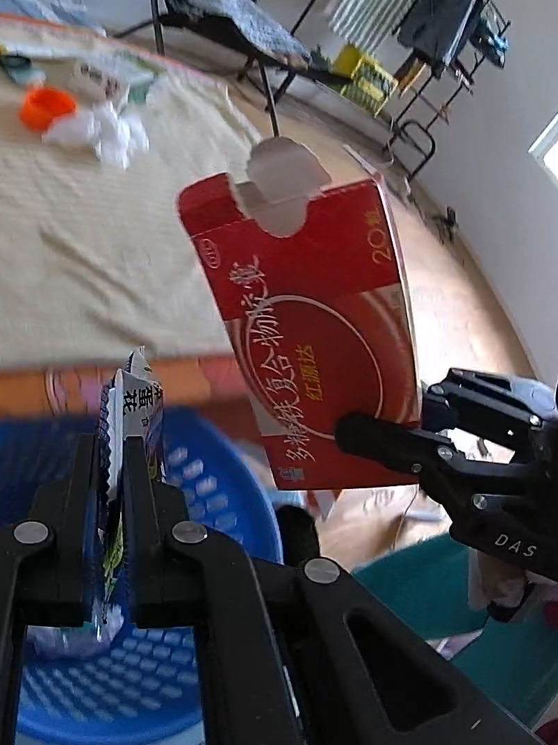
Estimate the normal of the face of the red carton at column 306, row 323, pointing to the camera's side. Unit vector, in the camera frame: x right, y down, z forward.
[-0.17, 0.51, -0.84]

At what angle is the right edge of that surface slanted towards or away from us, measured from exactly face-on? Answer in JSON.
{"direction": "towards", "degrees": 7}

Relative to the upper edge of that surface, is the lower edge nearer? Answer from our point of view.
No.

